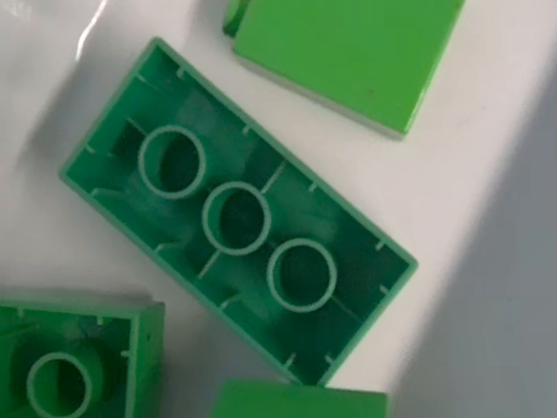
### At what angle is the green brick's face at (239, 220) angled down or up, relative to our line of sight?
0°

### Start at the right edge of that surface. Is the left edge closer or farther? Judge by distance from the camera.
farther

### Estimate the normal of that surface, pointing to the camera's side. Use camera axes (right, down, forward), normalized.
(-0.10, -0.02, -1.00)

